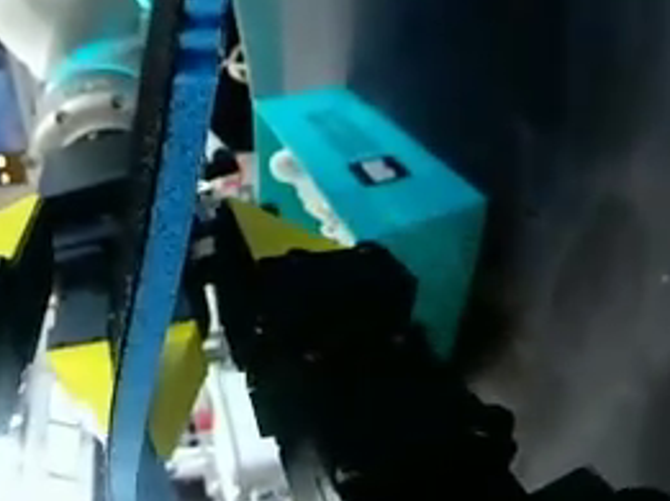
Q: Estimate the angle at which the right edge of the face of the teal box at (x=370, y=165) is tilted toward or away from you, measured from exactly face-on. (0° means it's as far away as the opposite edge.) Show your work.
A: Normal (right, down, forward): [0.01, -0.79, -0.61]
Result: 0 deg
